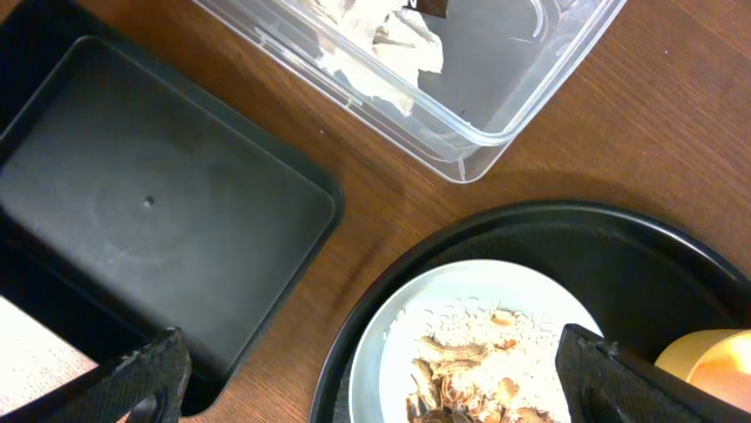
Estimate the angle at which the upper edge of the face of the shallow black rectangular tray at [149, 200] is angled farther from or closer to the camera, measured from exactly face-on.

Farther by 8°.

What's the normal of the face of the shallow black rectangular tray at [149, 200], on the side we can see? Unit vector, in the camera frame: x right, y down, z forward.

x=0.00, y=-0.09, z=-1.00

